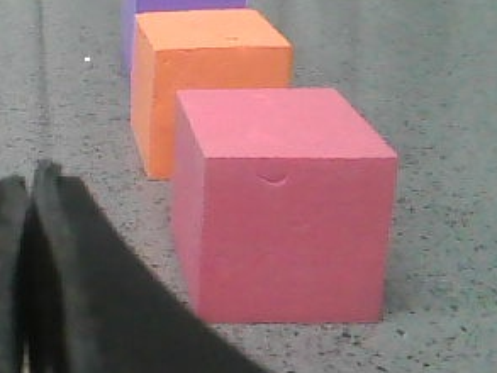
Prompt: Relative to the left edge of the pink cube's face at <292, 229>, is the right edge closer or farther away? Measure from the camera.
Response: farther away

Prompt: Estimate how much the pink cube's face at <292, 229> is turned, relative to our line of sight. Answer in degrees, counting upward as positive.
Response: -32

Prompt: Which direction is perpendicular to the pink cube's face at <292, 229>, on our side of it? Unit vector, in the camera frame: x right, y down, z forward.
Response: (0.16, 0.48, -0.86)

